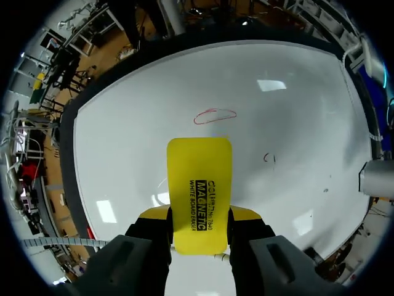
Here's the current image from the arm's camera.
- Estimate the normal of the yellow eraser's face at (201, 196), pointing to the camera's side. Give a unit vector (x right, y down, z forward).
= [-0.02, -0.05, -1.00]
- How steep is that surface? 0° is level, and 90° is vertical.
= 8 degrees
